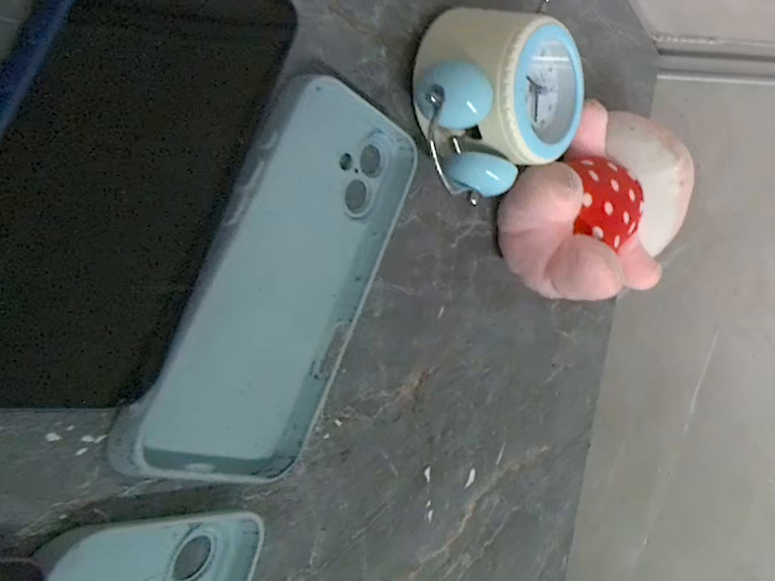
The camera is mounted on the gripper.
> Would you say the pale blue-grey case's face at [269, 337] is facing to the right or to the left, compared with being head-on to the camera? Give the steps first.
Normal (right, down, forward): [0.82, 0.10, -0.56]
Result: To the right
